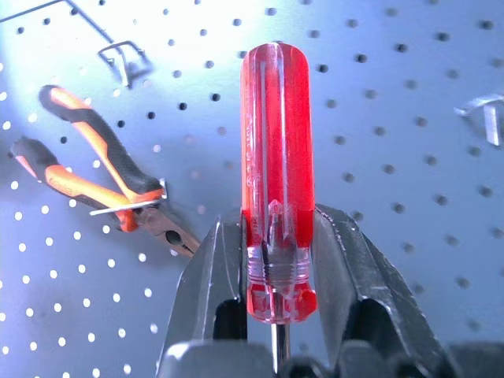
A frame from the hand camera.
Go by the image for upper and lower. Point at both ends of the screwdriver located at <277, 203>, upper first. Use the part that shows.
<275, 43> and <279, 371>
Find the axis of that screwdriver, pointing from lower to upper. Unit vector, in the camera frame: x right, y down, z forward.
(-0.01, -1.00, 0.02)
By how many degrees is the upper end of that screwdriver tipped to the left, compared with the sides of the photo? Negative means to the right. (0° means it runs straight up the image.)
1
